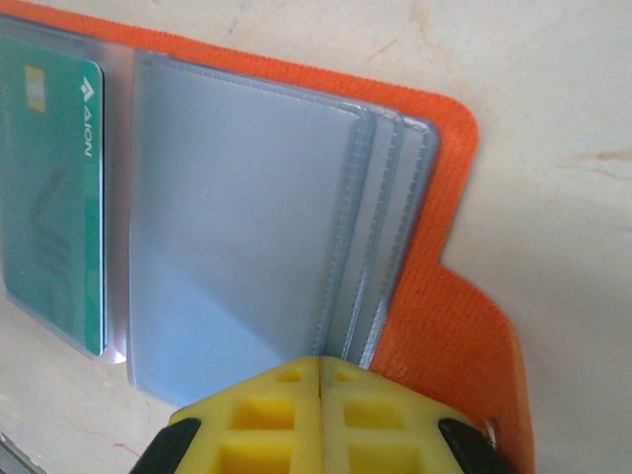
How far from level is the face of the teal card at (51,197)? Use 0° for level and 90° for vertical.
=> 1 degree
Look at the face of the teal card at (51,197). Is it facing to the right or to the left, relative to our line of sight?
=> To the left
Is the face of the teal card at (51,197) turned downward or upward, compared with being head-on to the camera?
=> Downward
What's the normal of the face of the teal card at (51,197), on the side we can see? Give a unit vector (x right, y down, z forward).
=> x=-0.46, y=0.25, z=-0.85
